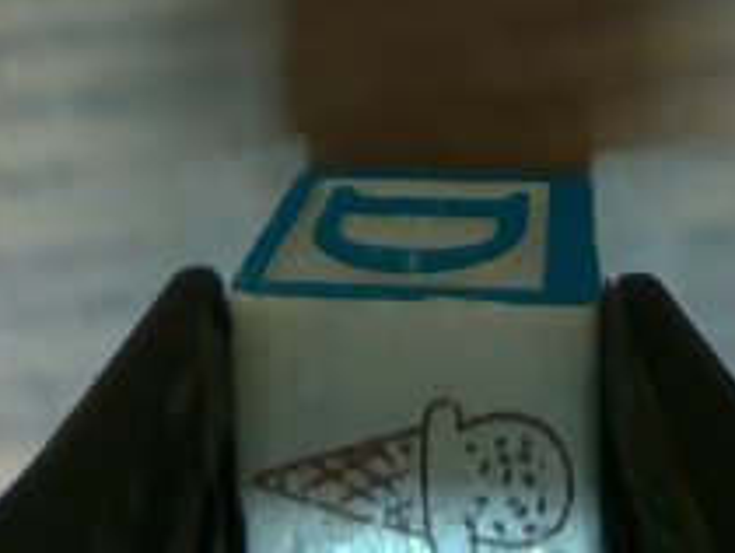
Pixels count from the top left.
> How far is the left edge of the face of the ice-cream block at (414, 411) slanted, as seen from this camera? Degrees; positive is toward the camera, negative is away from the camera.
-5
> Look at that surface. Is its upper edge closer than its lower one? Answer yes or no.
Yes.
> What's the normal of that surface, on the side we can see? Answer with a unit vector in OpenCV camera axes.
[-0.12, 0.31, -0.94]
